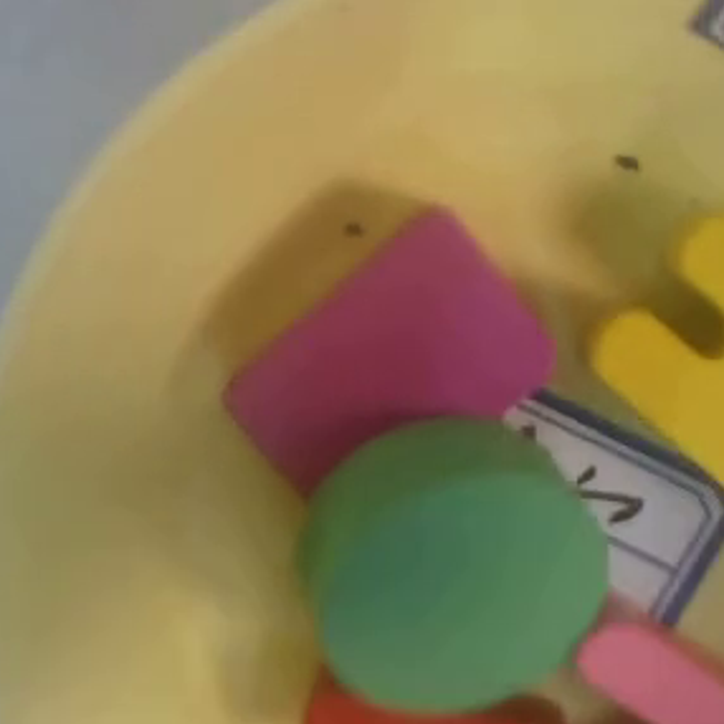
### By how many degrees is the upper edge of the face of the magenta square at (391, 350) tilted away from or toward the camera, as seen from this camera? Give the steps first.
Normal (right, down, forward): x=-0.01, y=0.10, z=-0.99
Result: toward by 6°

